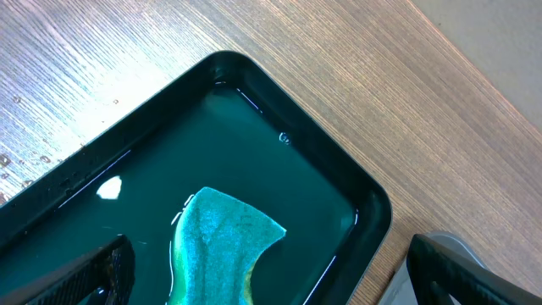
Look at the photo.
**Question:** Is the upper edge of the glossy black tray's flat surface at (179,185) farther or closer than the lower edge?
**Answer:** farther

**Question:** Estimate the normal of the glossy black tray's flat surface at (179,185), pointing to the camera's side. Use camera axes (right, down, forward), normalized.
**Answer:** x=0.30, y=-0.29, z=-0.91

